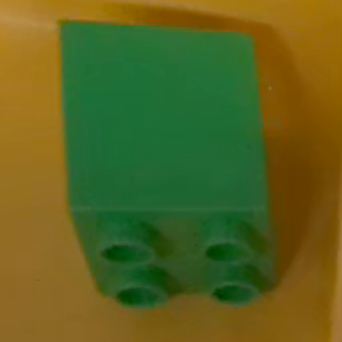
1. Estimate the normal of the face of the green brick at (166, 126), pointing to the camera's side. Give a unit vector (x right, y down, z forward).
x=-0.13, y=-0.51, z=-0.85
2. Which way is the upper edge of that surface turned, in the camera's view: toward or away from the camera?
away
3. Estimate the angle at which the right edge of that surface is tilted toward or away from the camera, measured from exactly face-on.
toward by 9 degrees
